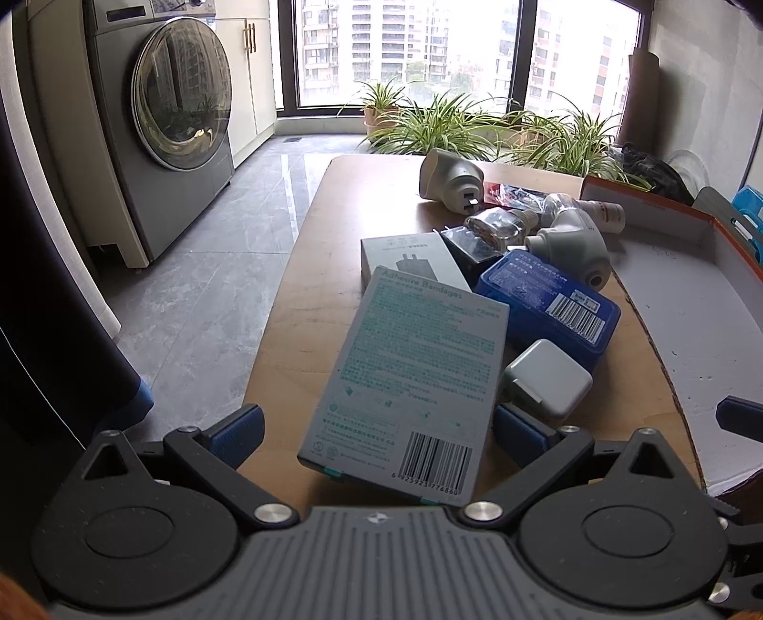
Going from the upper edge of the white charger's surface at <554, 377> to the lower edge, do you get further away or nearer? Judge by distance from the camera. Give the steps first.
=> Normal (right, down, forward): [-0.02, -0.69, -0.72]
Result: nearer
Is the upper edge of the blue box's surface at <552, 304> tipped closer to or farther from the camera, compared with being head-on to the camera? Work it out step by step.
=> Normal (right, down, forward): [0.03, -0.71, -0.70]
Result: farther
